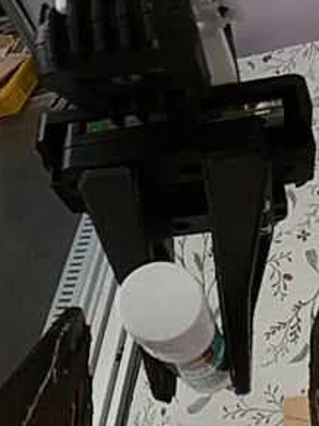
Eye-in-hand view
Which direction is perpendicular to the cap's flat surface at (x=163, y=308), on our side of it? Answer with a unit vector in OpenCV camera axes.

[-0.24, -0.37, -0.90]

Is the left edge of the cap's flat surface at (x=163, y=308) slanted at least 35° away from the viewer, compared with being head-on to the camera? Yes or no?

No

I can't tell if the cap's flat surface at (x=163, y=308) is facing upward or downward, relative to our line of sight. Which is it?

Up

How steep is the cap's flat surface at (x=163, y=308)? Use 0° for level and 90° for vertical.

20°

